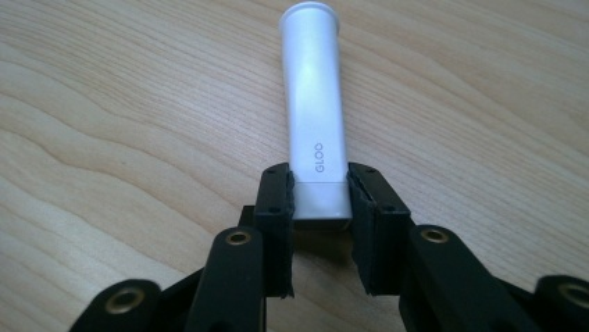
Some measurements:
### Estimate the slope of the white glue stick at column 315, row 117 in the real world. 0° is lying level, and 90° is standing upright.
5 degrees

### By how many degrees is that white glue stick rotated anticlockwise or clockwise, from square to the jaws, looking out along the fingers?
3 degrees anticlockwise

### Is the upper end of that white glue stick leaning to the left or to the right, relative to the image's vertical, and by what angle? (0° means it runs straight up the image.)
4 degrees left

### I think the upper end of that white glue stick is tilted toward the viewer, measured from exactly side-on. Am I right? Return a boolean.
False

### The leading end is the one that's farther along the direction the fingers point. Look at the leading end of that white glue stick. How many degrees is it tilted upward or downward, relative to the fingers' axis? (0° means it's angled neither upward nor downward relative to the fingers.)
53 degrees up

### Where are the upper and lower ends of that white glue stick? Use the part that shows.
column 307, row 1 and column 322, row 221

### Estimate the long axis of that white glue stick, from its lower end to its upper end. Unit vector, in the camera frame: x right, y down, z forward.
x=-0.04, y=-0.94, z=0.33

